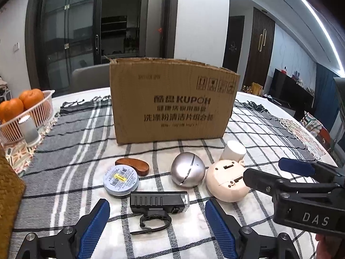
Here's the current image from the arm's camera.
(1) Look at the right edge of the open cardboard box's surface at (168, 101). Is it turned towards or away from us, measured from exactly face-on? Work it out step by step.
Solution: Normal (right, down, forward): (0.26, 0.54, -0.80)
Result: away from us
